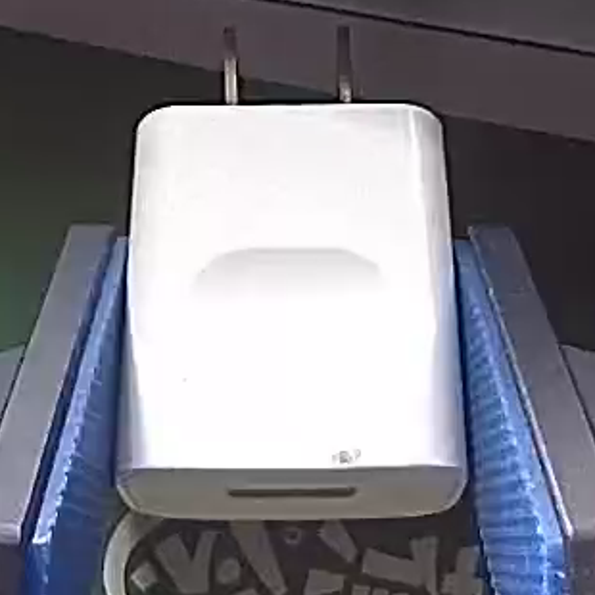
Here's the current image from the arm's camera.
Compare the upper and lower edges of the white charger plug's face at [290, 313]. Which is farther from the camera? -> upper
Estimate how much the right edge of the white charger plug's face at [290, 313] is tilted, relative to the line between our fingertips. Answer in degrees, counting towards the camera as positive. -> 5
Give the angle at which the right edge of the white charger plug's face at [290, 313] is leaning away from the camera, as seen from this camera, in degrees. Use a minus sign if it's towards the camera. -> -4
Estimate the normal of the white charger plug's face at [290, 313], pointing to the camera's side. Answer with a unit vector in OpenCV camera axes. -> x=-0.07, y=-0.33, z=-0.94
